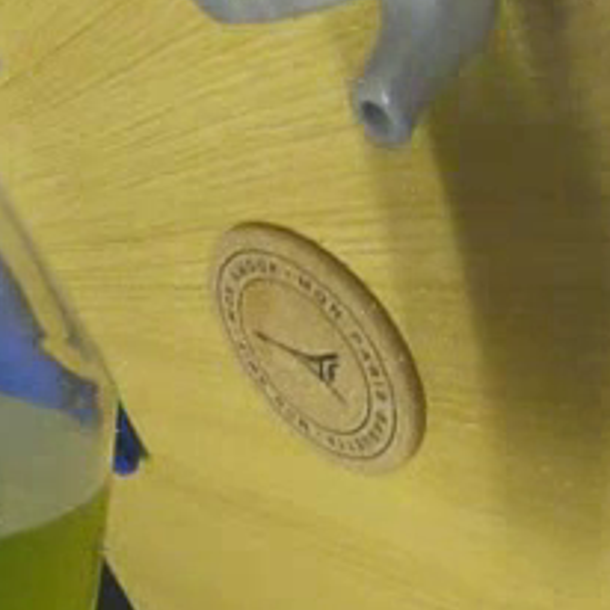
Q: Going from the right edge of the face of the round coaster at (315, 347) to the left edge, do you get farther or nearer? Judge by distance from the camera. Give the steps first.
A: Normal (right, down, forward): (-0.70, 0.51, -0.50)
Result: farther
